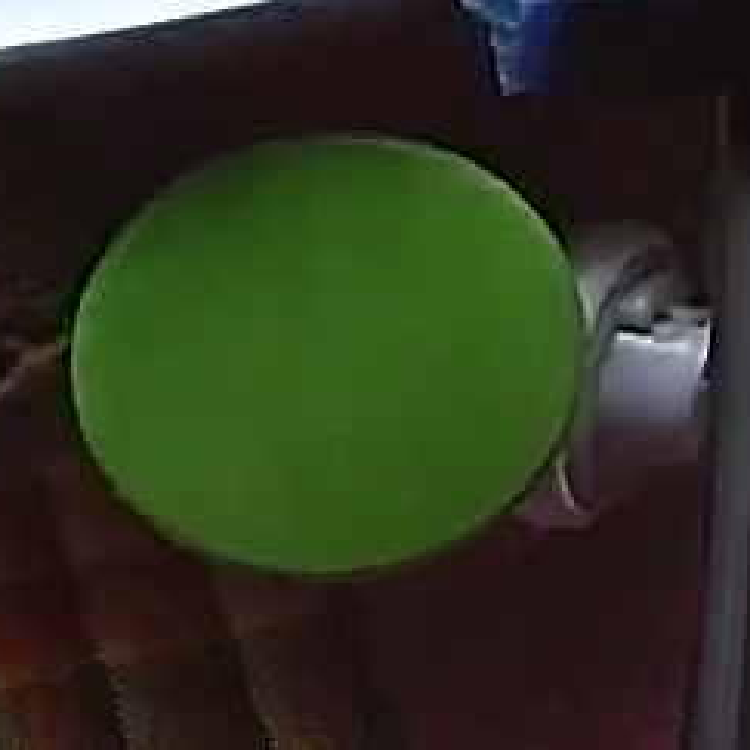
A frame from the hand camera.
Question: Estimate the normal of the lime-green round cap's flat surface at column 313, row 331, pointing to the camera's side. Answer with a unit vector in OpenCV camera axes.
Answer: x=0.17, y=0.06, z=-0.98

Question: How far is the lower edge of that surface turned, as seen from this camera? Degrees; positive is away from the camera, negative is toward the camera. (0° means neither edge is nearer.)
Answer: 2

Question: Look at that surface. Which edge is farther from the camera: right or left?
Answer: right

